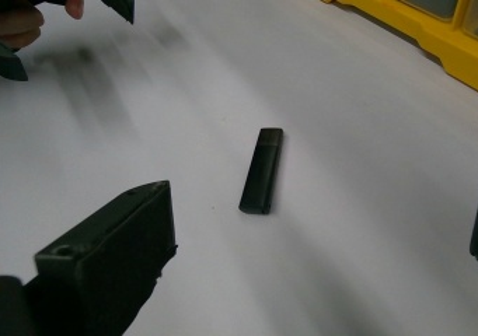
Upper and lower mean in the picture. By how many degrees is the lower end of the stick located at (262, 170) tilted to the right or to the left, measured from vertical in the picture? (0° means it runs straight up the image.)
14° left
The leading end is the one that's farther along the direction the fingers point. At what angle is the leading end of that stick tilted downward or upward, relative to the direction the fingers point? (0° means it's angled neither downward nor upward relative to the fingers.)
38° up
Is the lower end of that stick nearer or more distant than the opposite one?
nearer
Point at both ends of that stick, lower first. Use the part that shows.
(251, 214) and (273, 127)
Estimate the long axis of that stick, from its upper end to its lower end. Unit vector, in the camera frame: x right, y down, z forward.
x=-0.25, y=0.82, z=-0.51
